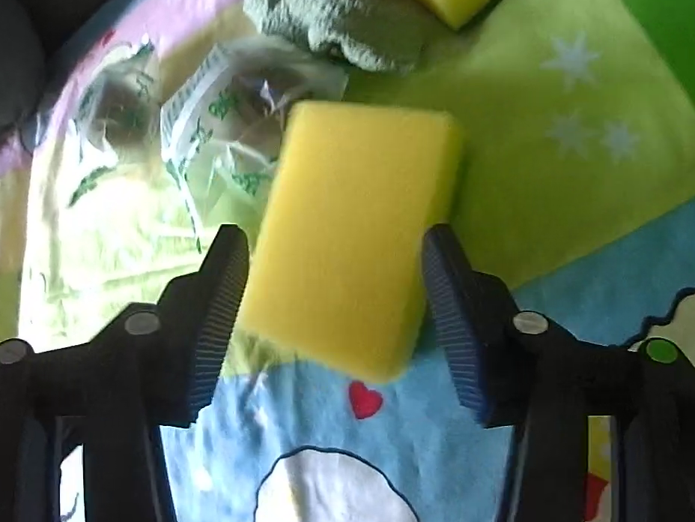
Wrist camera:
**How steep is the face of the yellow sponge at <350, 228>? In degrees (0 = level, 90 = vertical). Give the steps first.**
Normal (right, down, forward): [-0.39, -0.07, -0.92]
Up: [-0.49, -0.18, -0.85]
Result: 9 degrees

